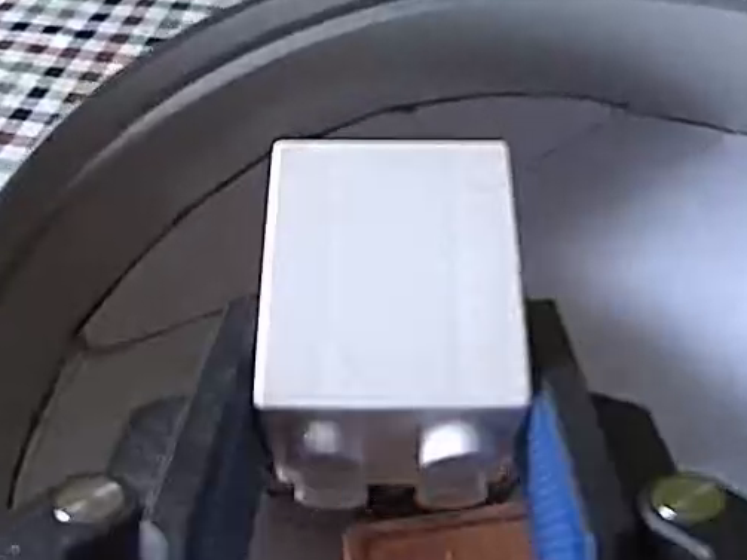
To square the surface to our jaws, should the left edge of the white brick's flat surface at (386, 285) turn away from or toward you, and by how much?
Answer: Turn it 1 degree toward me
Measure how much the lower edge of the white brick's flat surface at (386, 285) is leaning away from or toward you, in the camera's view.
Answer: 29 degrees toward
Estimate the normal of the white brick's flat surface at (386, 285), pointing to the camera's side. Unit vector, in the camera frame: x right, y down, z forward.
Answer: (-0.01, -0.49, -0.87)
